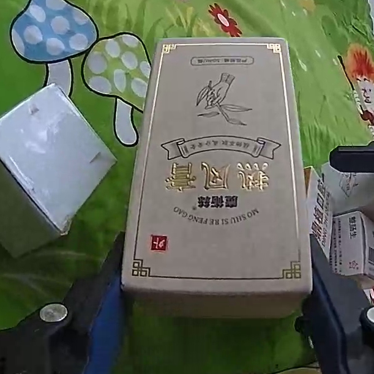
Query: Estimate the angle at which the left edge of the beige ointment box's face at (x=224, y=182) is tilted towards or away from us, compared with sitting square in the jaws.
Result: 3° away
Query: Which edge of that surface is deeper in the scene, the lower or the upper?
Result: upper
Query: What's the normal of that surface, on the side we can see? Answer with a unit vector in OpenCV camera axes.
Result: x=-0.10, y=-0.44, z=-0.89
